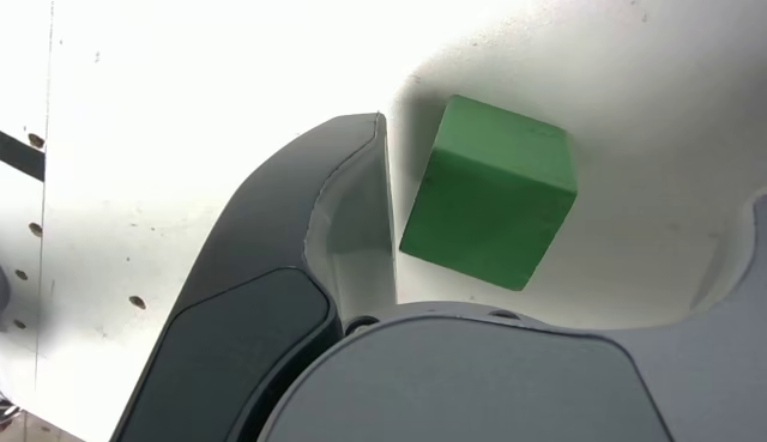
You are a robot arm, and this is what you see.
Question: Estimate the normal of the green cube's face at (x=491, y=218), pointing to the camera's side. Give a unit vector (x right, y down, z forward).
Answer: [-0.24, 0.56, -0.80]

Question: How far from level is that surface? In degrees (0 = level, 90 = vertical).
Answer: 2 degrees

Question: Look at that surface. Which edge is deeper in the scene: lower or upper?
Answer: lower

